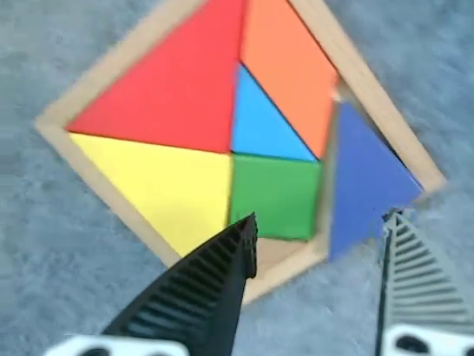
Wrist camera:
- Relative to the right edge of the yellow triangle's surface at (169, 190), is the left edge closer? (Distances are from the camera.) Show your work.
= Normal (right, down, forward): (-0.21, 0.35, -0.91)
Result: No.
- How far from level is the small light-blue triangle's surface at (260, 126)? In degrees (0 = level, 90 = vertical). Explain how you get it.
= Normal (right, down, forward): (-0.19, 0.33, -0.93)
Up: (-0.19, 0.34, -0.92)
Result: 1 degree.
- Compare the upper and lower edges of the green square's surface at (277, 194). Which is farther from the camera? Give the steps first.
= Normal (right, down, forward): (-0.18, 0.36, -0.92)
Result: Lower.
